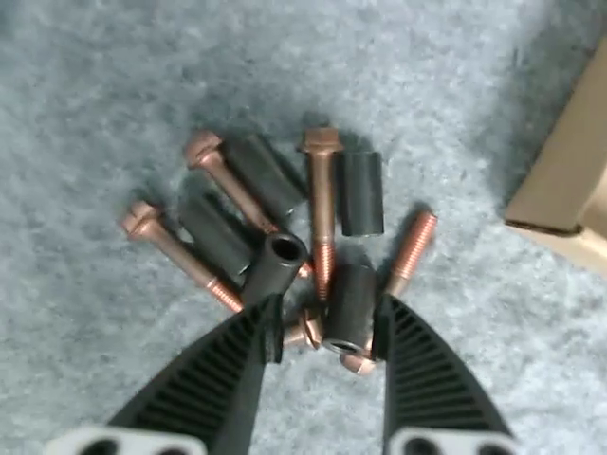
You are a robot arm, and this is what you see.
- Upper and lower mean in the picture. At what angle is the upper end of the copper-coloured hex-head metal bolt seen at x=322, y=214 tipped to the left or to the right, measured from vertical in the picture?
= to the left by 1 degree
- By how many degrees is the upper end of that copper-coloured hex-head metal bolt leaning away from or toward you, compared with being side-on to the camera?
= toward me by 10 degrees
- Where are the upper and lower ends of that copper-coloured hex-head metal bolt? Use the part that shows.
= x=321, y=128 and x=324, y=300
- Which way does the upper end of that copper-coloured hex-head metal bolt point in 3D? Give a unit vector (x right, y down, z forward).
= (-0.03, -0.98, -0.20)
